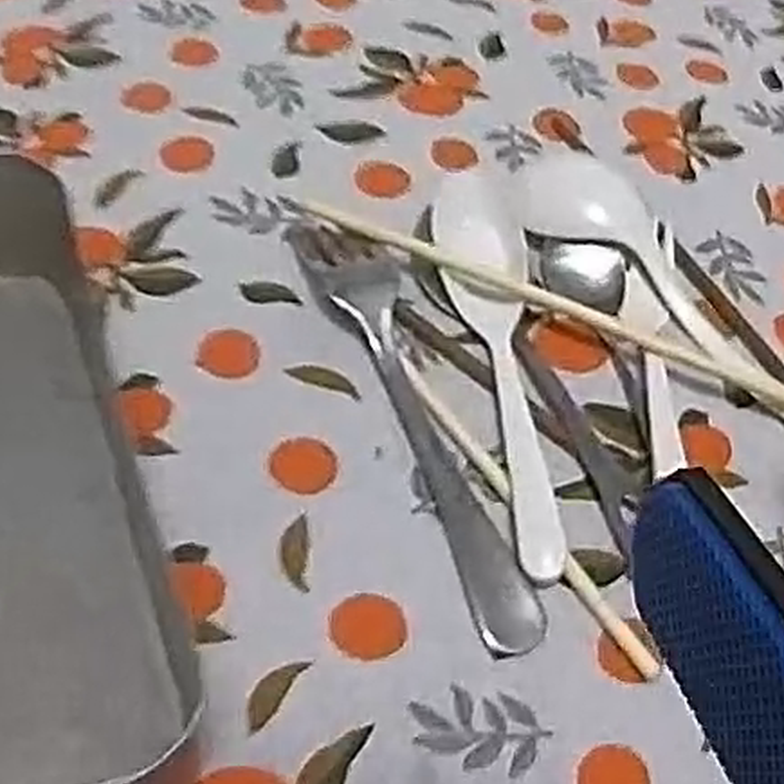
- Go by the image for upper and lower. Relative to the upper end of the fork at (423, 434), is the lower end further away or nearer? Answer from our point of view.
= nearer
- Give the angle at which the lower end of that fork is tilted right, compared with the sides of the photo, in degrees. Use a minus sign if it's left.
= 25
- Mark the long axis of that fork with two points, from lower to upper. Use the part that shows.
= (524, 653) and (318, 214)
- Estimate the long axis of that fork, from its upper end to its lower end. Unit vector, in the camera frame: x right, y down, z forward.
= (0.38, 0.80, -0.47)
